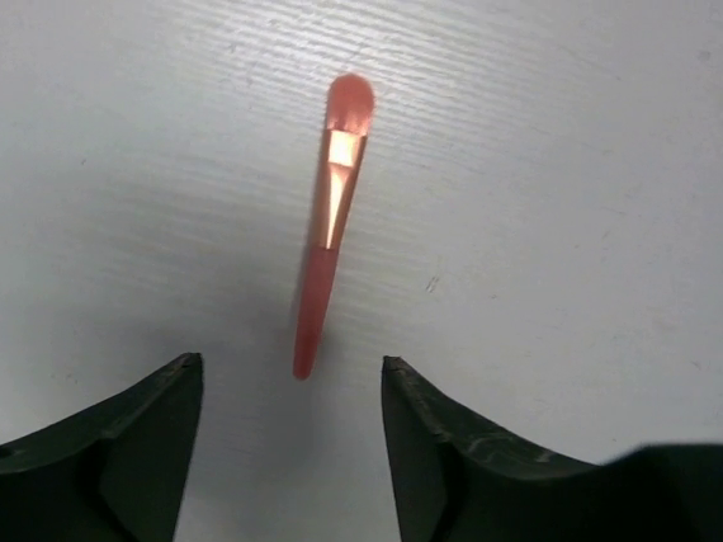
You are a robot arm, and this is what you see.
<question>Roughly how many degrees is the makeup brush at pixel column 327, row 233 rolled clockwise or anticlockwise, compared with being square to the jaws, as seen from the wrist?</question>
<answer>12 degrees clockwise</answer>
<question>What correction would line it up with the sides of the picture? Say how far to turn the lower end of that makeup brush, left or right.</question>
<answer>turn it 10 degrees right</answer>
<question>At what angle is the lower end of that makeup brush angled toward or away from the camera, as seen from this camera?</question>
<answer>7 degrees away from the camera</answer>
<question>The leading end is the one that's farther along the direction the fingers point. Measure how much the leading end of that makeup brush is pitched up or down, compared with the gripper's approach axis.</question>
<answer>54 degrees up</answer>
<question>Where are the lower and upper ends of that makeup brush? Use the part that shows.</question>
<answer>column 301, row 379 and column 355, row 74</answer>
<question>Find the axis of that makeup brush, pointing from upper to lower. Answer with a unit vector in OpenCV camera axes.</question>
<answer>x=-0.19, y=0.97, z=0.17</answer>
